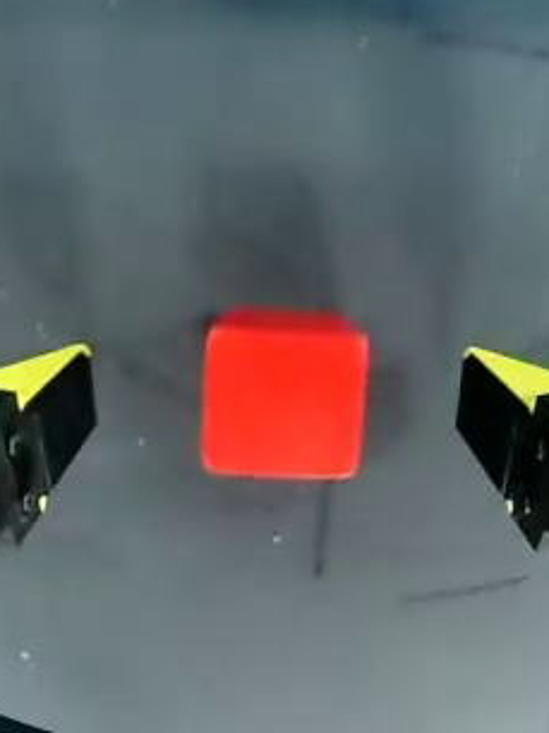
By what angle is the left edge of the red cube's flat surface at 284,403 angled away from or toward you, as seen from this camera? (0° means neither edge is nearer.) 1 degree toward
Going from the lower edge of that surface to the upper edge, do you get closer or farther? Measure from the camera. closer
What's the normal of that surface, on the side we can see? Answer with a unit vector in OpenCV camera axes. x=0.01, y=0.24, z=-0.97
